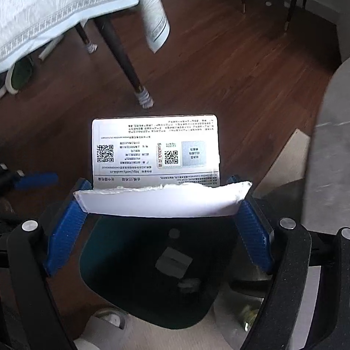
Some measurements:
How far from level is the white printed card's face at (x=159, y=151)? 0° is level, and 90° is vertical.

21°

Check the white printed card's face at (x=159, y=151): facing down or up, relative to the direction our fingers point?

Up

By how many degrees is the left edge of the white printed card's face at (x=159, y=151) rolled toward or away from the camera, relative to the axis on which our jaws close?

2° away from the camera

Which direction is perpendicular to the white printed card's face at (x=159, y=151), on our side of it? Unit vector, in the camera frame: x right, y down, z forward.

(0.04, -0.07, -1.00)

